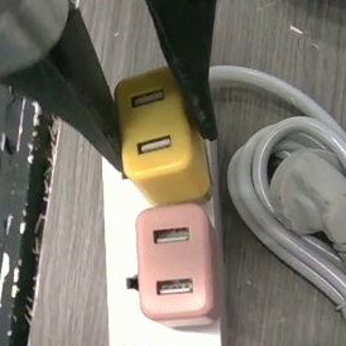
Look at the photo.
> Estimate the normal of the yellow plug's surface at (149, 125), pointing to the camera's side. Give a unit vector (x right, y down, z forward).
(-0.18, -0.21, -0.96)
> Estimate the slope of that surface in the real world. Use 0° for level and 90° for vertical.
5 degrees
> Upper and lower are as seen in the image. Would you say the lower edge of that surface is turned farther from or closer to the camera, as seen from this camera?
closer to the camera
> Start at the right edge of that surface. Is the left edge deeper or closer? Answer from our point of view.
deeper
